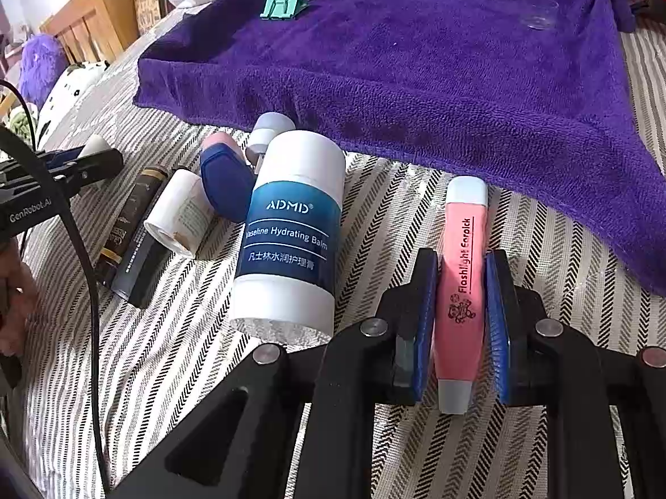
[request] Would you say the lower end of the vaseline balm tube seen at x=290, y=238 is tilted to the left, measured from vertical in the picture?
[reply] yes
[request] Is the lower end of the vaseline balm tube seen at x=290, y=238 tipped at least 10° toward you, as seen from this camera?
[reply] yes
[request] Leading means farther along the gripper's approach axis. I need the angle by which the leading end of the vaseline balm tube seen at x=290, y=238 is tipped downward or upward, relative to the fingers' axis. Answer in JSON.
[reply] {"direction": "up", "degrees": 37}
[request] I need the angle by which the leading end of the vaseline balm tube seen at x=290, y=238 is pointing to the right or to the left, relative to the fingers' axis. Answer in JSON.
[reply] {"direction": "left", "degrees": 8}
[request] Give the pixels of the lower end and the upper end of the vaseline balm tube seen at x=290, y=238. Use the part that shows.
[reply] x=279, y=345 and x=311, y=131
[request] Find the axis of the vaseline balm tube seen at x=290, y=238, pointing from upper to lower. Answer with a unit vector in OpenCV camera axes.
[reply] [-0.08, 0.90, -0.43]
